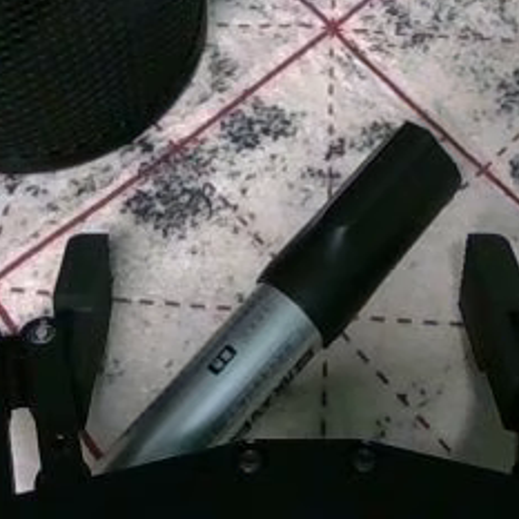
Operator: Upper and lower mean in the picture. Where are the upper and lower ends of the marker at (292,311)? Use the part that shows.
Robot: (445,148) and (122,491)
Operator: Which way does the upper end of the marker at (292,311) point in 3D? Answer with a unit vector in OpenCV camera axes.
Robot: x=0.70, y=-0.68, z=0.20
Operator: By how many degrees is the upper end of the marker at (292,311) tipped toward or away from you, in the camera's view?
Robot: 12 degrees away from me.
